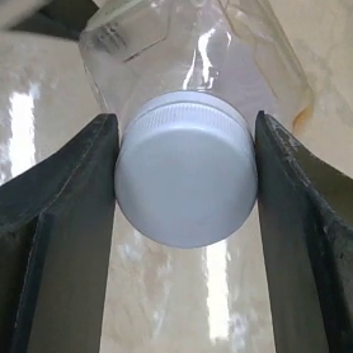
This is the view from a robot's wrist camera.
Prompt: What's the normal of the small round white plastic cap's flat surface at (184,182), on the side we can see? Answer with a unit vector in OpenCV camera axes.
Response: x=-0.02, y=0.49, z=-0.87

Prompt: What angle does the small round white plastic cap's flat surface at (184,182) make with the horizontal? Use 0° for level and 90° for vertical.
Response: 23 degrees

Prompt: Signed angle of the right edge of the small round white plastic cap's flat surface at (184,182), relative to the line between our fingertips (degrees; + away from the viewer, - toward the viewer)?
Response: 1

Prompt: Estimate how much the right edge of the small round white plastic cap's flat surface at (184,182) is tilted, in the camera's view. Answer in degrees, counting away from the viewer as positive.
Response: 0

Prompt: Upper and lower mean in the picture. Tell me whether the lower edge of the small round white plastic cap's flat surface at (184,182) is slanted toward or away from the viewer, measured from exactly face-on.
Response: Away

